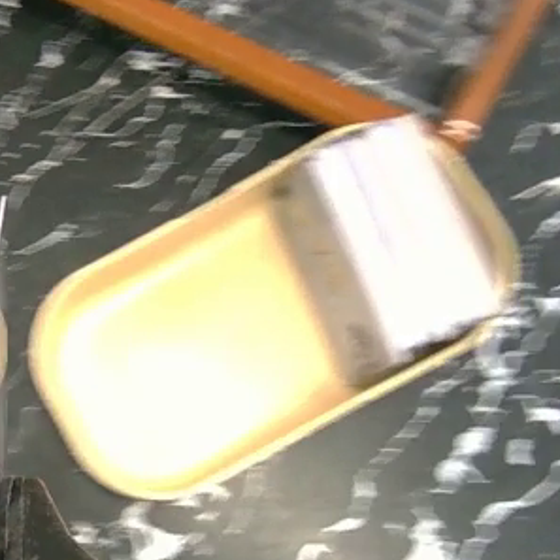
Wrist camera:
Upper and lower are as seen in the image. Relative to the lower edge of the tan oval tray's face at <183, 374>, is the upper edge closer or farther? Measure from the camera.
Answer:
Farther.
